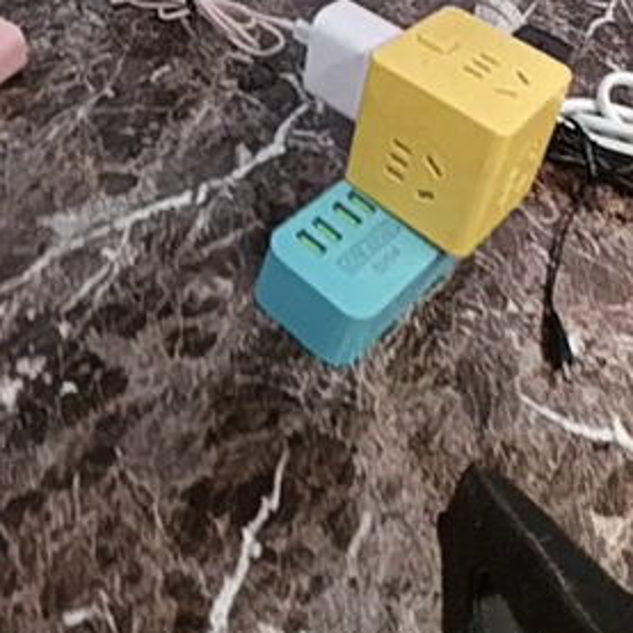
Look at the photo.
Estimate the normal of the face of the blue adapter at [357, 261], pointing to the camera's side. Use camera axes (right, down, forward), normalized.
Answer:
x=0.22, y=-0.55, z=-0.80
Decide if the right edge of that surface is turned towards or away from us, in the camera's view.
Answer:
Away
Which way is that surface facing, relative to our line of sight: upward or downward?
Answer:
Up
